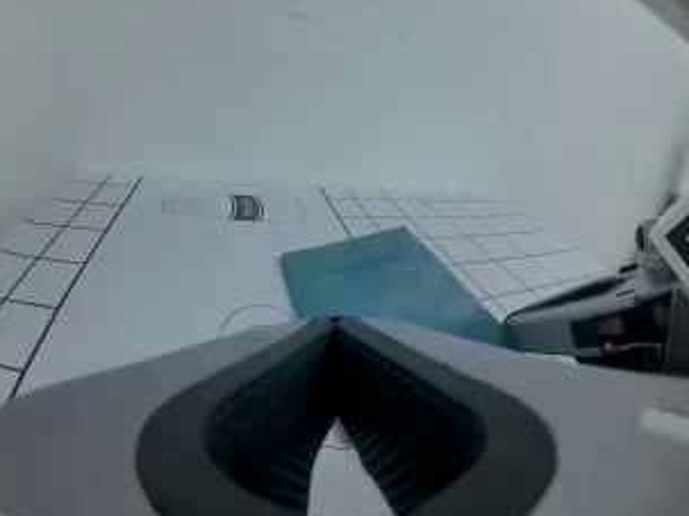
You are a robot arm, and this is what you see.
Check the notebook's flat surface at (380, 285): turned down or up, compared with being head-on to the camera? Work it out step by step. Normal (right, down, forward): [-0.03, -0.81, -0.59]
Result: Up.
